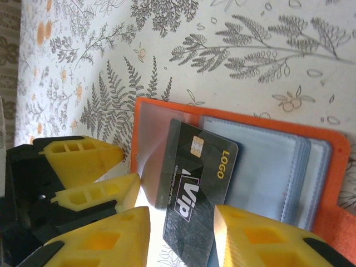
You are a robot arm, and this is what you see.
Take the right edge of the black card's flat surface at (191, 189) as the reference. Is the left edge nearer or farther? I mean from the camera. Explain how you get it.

Normal (right, down, forward): (-0.72, -0.01, -0.69)
Result: Farther.

